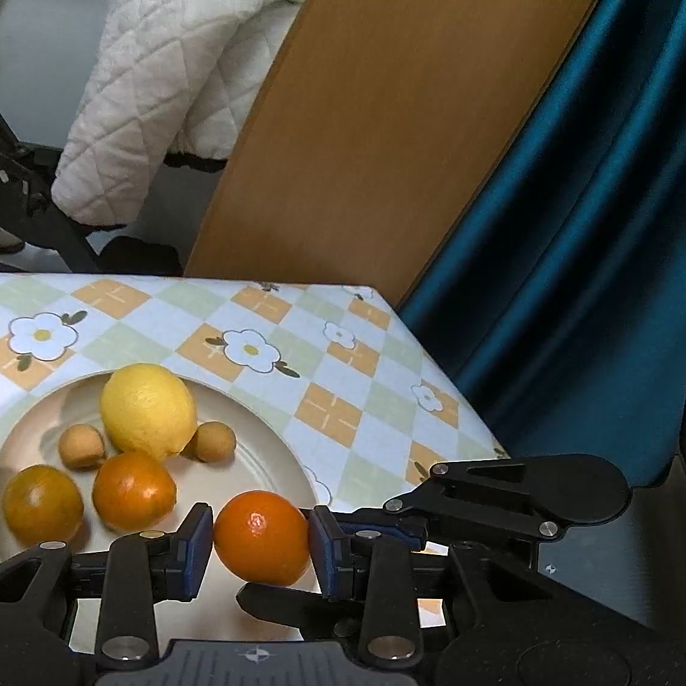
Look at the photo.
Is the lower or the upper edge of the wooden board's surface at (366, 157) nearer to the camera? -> the upper edge
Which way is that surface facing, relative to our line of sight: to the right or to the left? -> to the right
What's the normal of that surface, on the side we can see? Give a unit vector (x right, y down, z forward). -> (0.10, 0.61, -0.79)
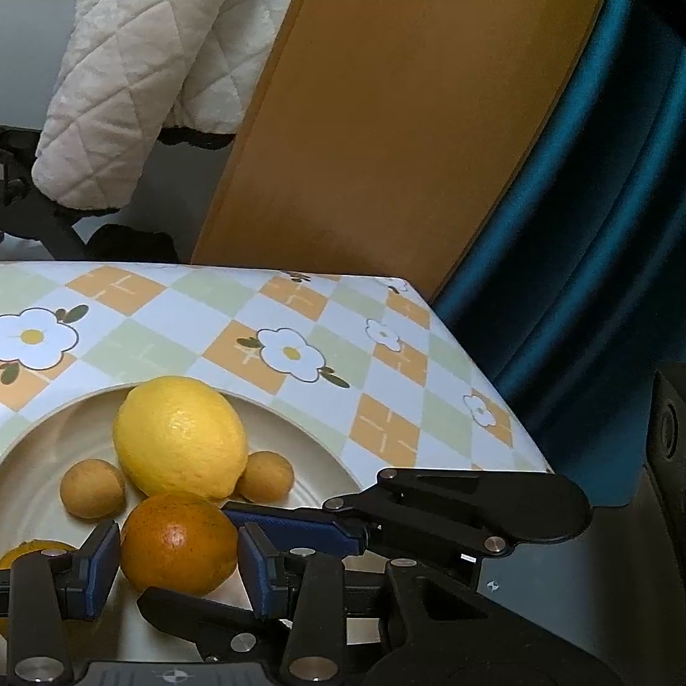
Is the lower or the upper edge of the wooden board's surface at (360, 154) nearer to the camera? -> the upper edge
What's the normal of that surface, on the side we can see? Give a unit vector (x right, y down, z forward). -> (0.10, 0.62, -0.78)
